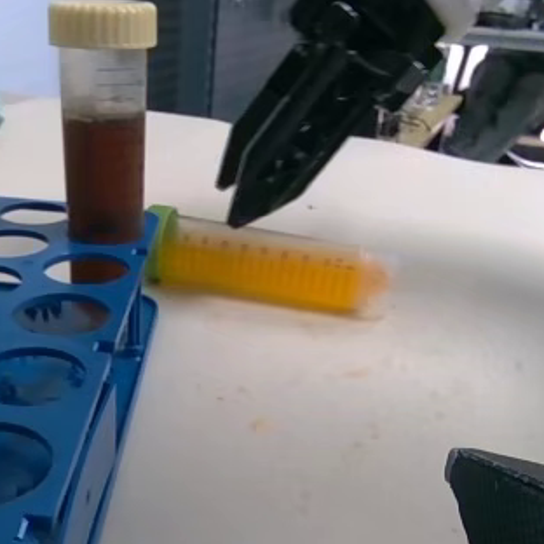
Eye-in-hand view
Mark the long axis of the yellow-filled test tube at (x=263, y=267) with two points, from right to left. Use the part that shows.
(x=386, y=290) and (x=144, y=245)

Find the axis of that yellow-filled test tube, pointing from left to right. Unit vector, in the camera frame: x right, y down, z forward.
(0.97, 0.20, -0.11)

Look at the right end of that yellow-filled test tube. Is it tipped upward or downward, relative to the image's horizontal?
downward

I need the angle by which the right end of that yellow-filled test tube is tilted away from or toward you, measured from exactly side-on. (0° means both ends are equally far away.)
toward me by 7 deg

